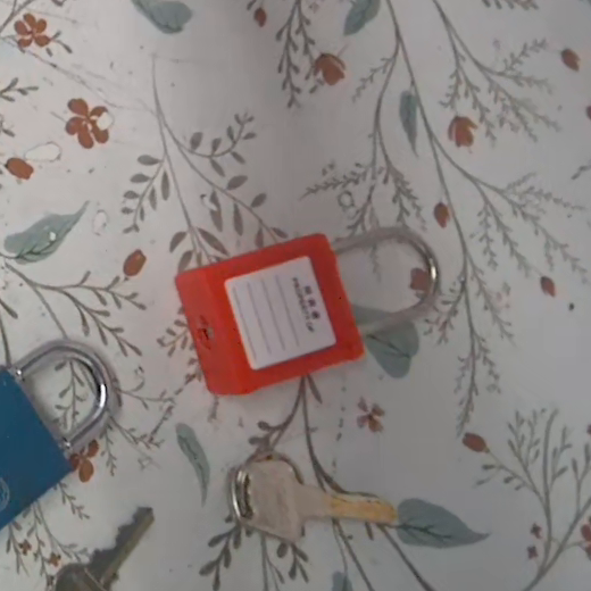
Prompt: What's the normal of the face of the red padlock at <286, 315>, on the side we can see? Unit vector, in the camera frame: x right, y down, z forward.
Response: [0.53, -0.08, -0.84]

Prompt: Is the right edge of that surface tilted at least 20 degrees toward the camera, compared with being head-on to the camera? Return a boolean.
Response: false

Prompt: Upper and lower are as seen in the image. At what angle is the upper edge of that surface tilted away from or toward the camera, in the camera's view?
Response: away from the camera by 4 degrees

